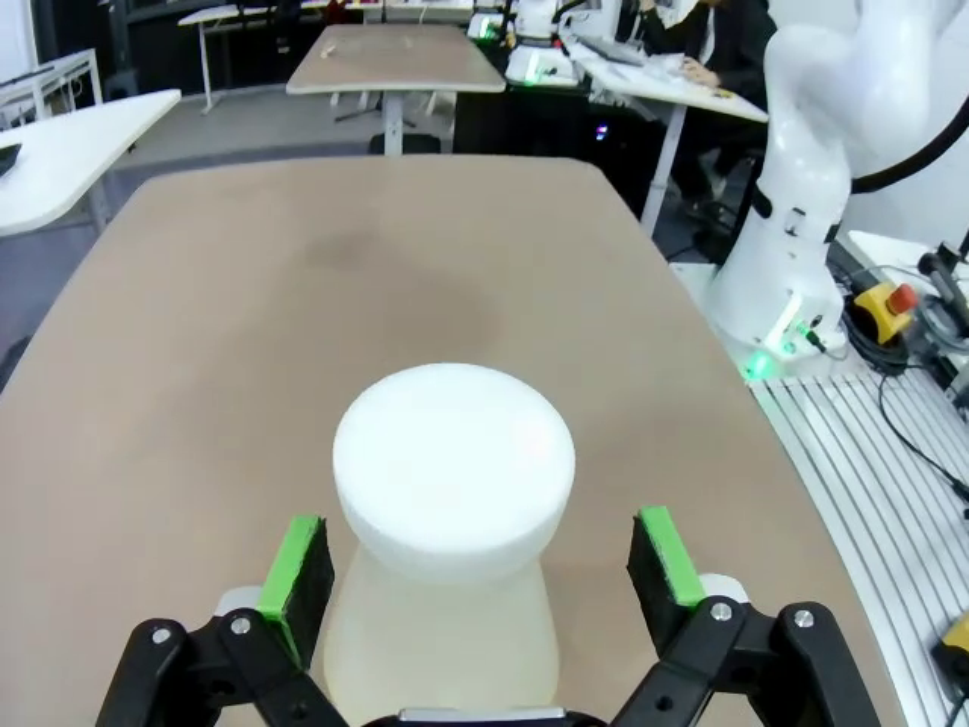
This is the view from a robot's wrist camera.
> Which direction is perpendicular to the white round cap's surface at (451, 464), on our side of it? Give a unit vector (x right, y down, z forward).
(0.06, -0.72, -0.69)
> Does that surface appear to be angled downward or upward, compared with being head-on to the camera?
Up.
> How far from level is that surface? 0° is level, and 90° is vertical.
2 degrees.
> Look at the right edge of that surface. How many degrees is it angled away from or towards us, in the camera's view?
1 degree away.
